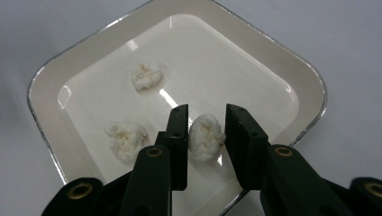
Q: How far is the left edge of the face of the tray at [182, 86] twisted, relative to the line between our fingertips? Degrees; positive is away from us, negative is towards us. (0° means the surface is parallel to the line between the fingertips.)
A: 6
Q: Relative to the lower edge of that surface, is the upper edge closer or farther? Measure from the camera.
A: Farther
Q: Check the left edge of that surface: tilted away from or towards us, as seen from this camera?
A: Away
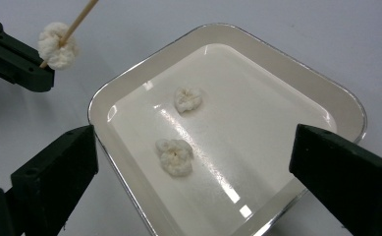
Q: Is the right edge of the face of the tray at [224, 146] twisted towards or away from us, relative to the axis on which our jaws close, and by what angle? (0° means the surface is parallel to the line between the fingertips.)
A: Towards by 11°
